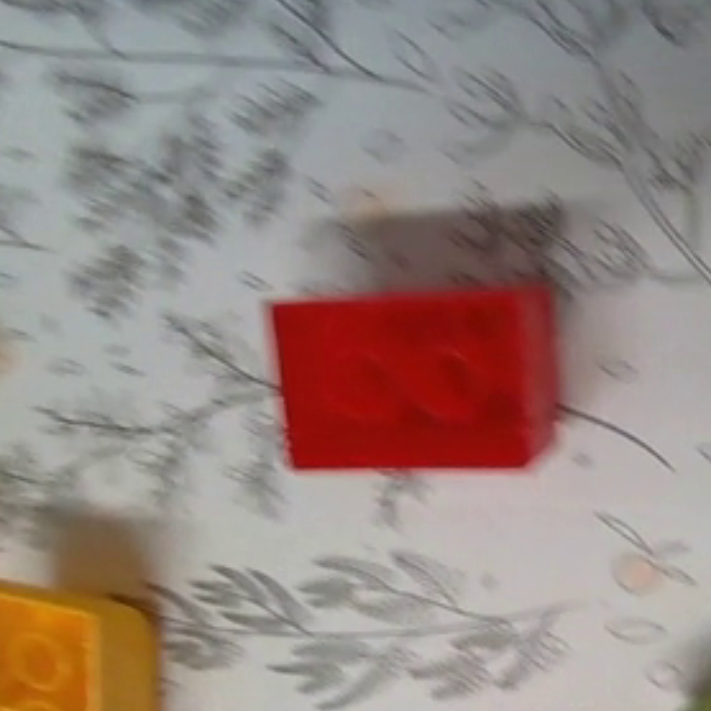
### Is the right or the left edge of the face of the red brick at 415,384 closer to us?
right

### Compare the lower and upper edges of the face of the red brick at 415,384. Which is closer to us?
upper

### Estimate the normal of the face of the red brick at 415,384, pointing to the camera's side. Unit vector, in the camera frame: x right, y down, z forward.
[-0.47, 0.16, -0.87]

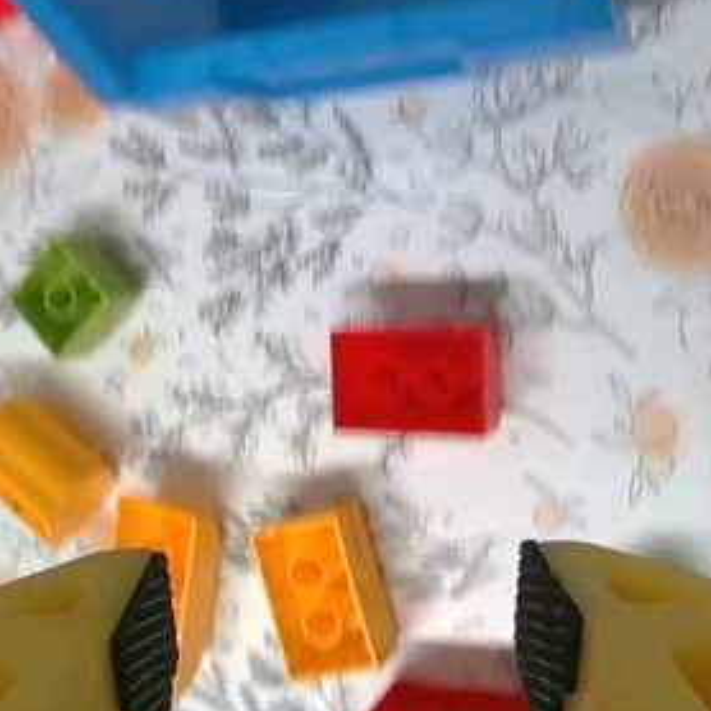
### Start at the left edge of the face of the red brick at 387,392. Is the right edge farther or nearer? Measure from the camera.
nearer

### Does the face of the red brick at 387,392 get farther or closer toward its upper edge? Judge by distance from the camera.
closer

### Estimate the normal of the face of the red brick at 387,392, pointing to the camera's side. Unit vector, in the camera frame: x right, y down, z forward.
[-0.33, 0.14, -0.94]

